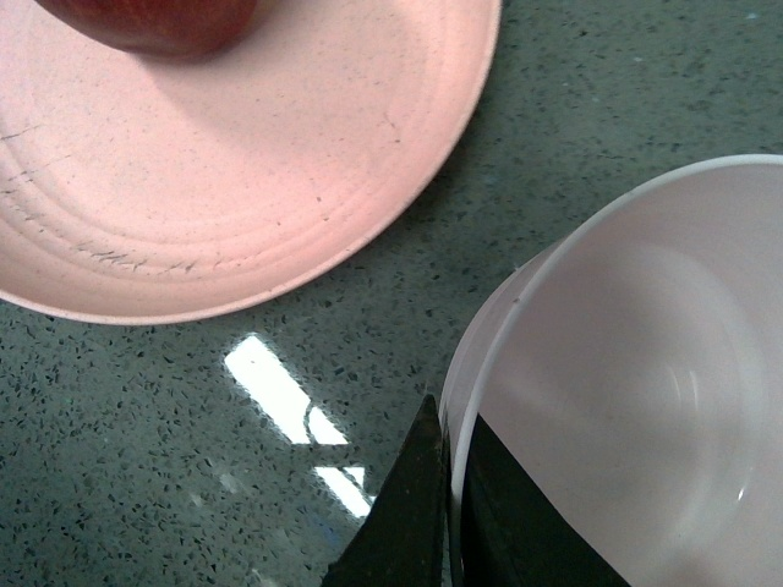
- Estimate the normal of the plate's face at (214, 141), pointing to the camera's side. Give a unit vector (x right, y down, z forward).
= [-0.05, -0.18, -0.98]
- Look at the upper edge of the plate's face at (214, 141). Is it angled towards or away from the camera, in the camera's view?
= Away.
